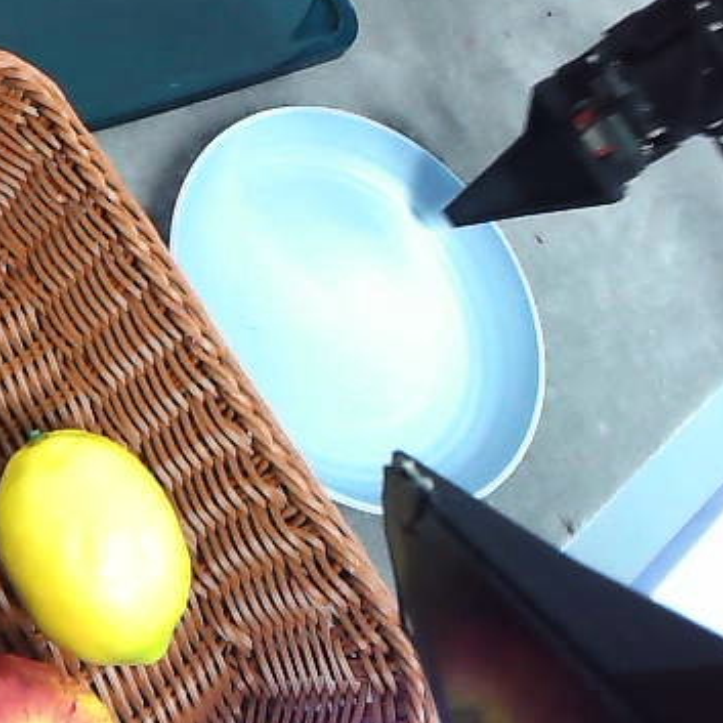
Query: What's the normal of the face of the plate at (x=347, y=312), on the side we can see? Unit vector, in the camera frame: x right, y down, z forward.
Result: [0.57, -0.32, -0.76]
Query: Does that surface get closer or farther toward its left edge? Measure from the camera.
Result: Closer.
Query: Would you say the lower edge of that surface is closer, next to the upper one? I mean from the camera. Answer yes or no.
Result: Yes.
